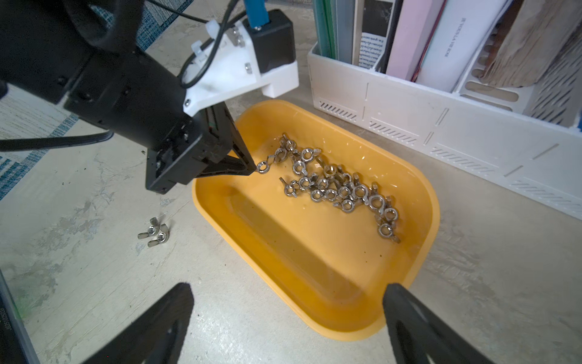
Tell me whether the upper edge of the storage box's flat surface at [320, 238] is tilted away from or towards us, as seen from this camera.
Away
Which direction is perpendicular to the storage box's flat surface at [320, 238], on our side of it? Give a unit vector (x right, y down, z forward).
(-0.18, -0.41, -0.89)
